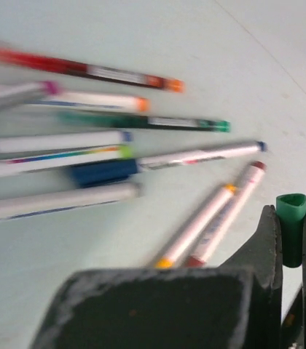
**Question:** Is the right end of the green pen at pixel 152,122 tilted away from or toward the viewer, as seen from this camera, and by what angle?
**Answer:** 5 degrees away from the viewer

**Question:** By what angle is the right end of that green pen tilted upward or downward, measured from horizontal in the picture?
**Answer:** 3 degrees downward

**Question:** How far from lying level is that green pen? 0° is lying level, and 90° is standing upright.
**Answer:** 2 degrees

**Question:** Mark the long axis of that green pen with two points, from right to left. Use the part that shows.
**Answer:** 229,126 and 58,117

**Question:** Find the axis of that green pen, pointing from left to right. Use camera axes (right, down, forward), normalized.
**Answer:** (1.00, -0.02, 0.09)

